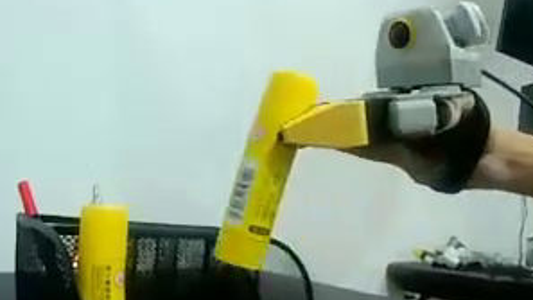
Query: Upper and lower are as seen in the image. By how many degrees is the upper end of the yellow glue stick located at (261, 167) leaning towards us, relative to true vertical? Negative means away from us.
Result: 5
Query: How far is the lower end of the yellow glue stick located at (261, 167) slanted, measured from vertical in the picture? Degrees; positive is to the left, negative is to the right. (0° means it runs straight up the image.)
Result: 14
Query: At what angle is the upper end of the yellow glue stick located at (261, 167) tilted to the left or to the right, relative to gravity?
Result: Right by 6°
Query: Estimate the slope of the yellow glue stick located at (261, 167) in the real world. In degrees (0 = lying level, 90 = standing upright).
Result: 82°
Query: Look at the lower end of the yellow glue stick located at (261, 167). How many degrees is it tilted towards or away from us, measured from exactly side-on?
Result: Towards by 2°
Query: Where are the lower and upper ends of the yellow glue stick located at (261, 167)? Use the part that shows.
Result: (240, 266) and (289, 70)
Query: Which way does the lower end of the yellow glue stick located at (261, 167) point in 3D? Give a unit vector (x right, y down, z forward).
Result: x=-0.24, y=0.97, z=-0.08
